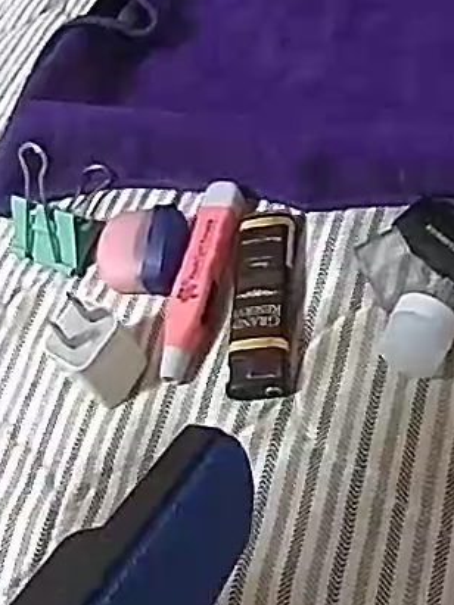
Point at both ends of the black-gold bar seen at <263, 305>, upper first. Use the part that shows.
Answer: <266, 210> and <262, 400>
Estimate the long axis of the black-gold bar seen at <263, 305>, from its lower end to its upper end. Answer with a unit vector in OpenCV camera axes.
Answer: (0.05, -0.83, 0.55)
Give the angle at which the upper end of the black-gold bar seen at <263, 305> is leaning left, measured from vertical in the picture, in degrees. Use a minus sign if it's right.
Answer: -1
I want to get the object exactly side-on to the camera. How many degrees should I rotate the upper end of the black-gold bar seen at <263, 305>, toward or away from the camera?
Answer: Turn it toward the camera by 34 degrees
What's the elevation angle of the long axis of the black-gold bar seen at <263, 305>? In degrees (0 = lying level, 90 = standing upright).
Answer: 1 degree
